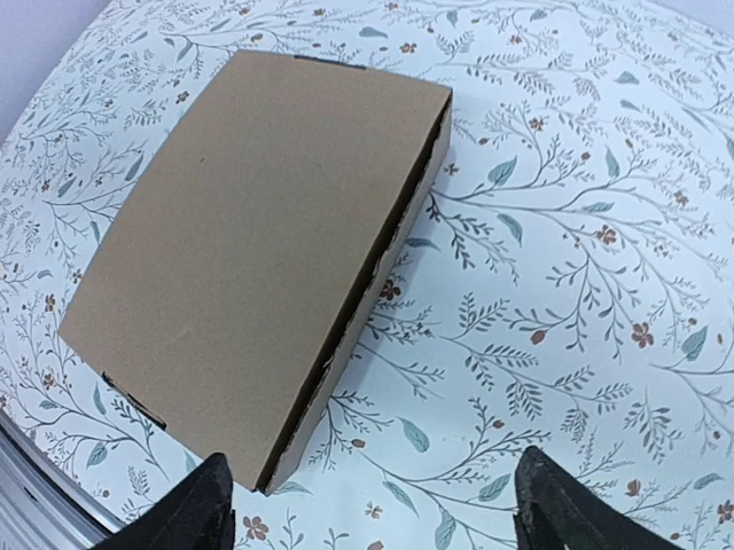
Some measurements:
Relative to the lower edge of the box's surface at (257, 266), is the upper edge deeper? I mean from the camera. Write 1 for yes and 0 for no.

1

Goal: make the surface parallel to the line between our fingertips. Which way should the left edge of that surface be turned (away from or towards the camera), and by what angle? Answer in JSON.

{"turn": "towards", "degrees": 7}

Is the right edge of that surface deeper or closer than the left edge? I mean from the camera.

Closer.

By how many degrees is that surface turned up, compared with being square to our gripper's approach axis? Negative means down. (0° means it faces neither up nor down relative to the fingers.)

43

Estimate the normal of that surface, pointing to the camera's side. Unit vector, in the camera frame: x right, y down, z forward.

[-0.14, -0.31, -0.94]

